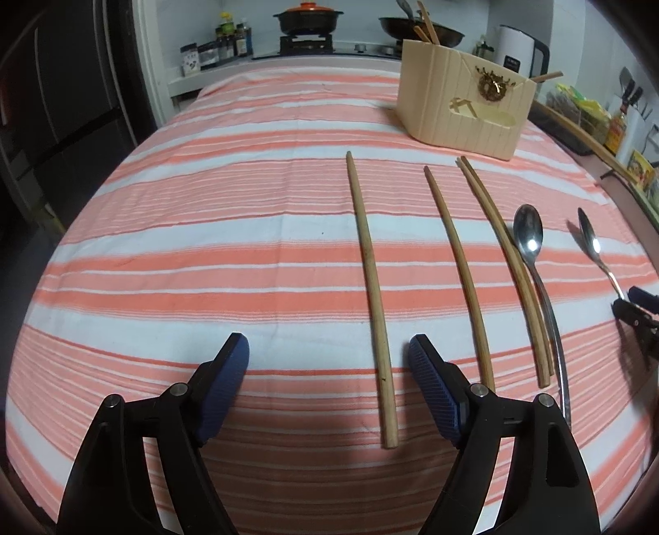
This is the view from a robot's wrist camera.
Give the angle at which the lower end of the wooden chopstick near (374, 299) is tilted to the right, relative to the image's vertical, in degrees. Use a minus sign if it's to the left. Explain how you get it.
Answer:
Ends: lower (391, 448); upper (347, 151)
Result: 8
